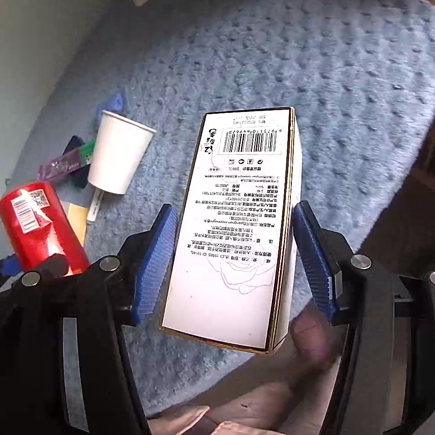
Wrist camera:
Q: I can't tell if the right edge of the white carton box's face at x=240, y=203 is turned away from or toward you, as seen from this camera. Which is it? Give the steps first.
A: Normal (right, down, forward): [-0.36, -0.27, -0.89]
Result: toward me
